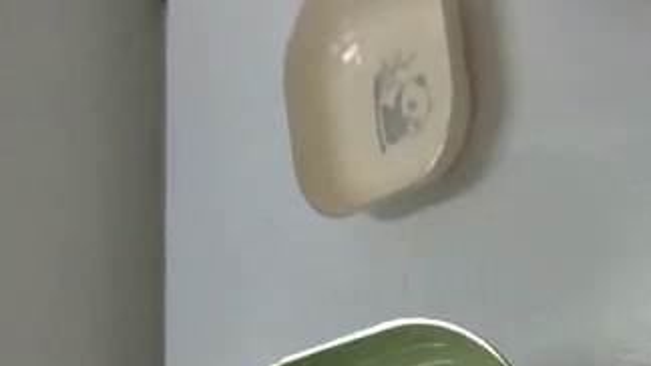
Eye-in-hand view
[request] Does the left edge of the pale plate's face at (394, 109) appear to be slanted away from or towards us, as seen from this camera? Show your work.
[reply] Normal (right, down, forward): x=-0.77, y=-0.14, z=-0.62
Result: away
